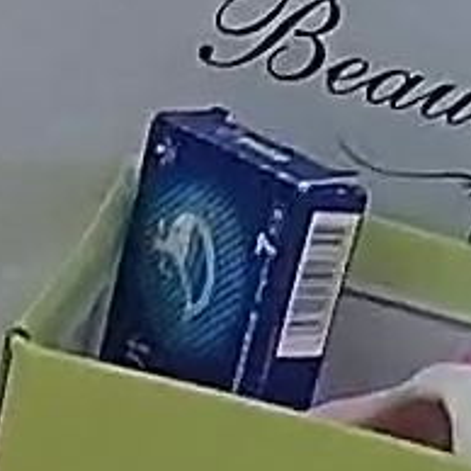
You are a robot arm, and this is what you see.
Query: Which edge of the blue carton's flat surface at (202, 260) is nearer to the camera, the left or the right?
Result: Right.
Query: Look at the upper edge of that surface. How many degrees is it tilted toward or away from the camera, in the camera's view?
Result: 4 degrees away.
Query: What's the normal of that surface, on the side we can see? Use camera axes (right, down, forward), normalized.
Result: [-0.79, -0.05, -0.62]
